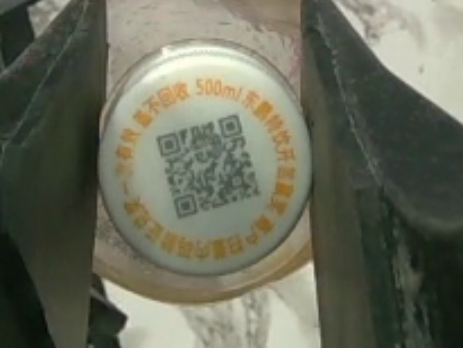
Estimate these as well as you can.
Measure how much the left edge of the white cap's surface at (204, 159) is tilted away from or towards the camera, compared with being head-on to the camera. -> Towards by 1 degree
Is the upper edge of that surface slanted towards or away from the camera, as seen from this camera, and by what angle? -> Towards by 11 degrees
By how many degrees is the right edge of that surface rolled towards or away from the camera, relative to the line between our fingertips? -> Away by 5 degrees
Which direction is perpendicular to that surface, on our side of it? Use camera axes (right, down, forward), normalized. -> [0.05, 0.21, -0.98]
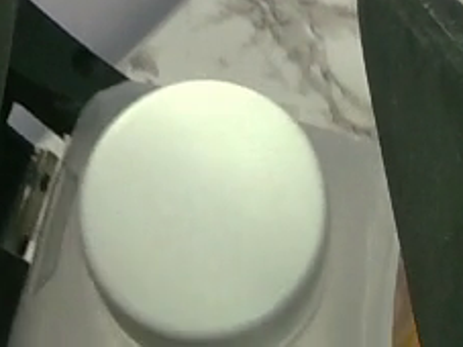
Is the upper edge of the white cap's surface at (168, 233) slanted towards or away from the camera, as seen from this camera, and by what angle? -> Away by 16 degrees
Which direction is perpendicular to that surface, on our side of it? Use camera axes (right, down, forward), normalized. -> [-0.07, -0.34, -0.94]
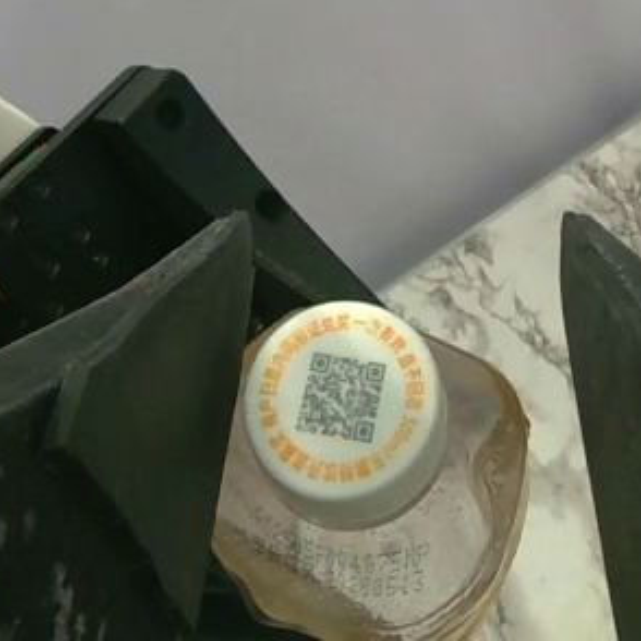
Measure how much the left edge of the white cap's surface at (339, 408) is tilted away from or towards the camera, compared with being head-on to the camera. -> Away by 8 degrees
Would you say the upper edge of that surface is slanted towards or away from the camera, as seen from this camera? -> Away
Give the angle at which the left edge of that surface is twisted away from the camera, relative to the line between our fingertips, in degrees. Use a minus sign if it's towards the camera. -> 1
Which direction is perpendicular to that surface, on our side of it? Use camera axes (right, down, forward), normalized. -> [-0.16, -0.25, -0.96]
